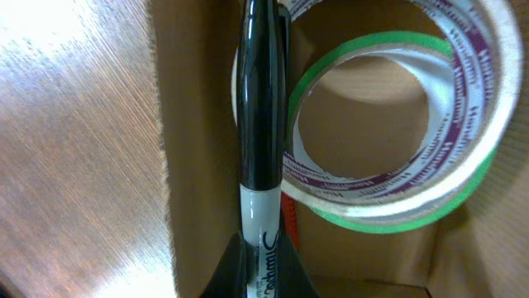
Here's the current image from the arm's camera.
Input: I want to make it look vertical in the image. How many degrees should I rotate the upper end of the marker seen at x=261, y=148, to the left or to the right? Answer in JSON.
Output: {"turn": "left", "degrees": 1}
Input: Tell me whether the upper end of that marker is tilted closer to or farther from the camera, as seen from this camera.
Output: closer
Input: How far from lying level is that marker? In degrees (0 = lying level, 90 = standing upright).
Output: 2°
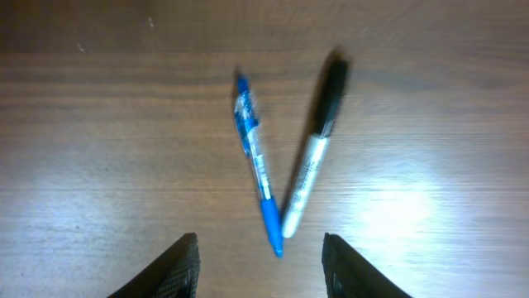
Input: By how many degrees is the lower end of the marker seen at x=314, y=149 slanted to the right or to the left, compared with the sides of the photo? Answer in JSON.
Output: {"direction": "left", "degrees": 17}
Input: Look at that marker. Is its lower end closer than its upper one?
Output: no
